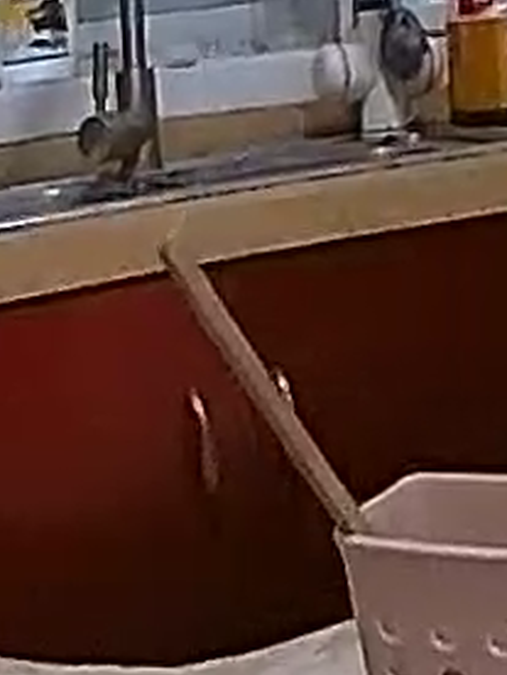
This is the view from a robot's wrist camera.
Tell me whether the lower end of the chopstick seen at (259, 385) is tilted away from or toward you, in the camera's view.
away

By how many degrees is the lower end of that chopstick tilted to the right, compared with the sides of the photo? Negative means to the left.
33

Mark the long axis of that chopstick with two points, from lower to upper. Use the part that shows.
(357, 530) and (166, 238)

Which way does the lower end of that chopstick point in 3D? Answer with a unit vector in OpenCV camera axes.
[0.55, 0.82, 0.17]

